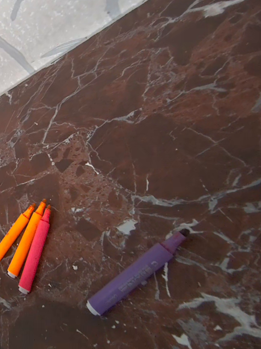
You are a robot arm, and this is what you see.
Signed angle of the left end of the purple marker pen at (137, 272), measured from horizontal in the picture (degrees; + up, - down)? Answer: -39
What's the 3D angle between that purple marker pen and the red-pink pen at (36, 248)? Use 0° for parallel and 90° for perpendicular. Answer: 33°
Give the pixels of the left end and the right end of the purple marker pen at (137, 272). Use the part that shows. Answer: (90, 311) and (188, 230)
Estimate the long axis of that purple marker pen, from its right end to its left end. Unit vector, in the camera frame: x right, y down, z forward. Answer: x=-0.66, y=0.75, z=-0.06
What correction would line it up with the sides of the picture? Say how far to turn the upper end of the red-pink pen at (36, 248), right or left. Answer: Turn it left by 17°
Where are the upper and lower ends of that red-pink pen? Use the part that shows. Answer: (49, 206) and (22, 293)
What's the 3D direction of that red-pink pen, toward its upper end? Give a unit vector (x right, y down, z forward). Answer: x=0.21, y=-0.90, z=0.38
